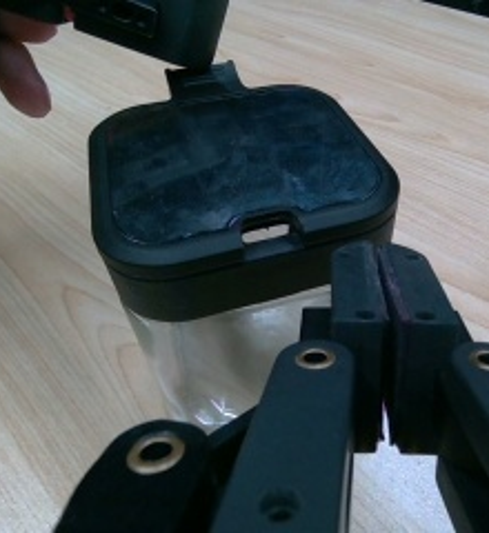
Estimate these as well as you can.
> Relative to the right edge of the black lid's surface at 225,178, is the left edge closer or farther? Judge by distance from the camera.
Farther.
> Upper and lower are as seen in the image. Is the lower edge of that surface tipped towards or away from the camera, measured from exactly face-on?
Towards the camera.
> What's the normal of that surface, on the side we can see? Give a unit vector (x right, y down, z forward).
x=-0.11, y=-0.68, z=-0.73
